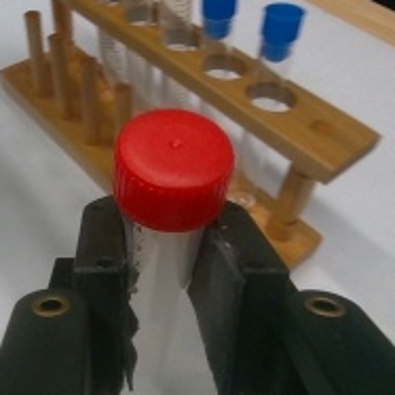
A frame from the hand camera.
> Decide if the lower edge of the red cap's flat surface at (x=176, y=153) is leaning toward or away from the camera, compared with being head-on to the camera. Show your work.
Normal (right, down, forward): [0.19, -0.63, -0.76]
Result: Toward.
